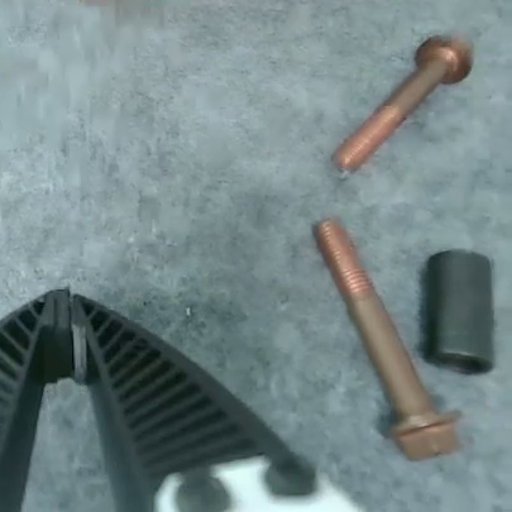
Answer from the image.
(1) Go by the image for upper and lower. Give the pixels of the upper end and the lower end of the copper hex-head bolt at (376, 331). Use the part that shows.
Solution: (324, 221) and (434, 456)
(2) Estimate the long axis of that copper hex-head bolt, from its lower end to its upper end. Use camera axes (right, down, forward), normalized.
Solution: [-0.31, -0.87, 0.38]
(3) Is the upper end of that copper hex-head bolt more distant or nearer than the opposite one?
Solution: more distant
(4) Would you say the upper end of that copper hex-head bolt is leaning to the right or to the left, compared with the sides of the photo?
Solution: left
